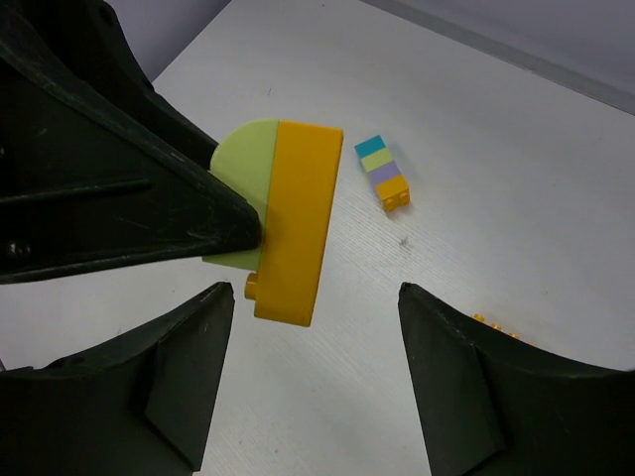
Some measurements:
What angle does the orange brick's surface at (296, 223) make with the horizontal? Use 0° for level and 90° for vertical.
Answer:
31 degrees
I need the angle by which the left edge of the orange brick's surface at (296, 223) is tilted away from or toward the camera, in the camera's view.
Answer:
away by 5 degrees
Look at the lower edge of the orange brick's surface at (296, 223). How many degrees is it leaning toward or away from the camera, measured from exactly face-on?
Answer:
away by 7 degrees
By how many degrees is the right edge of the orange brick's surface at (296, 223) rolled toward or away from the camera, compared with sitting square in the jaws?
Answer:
toward by 2 degrees
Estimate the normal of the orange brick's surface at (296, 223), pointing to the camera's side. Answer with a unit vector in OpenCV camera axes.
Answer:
[-0.04, 0.16, -0.99]
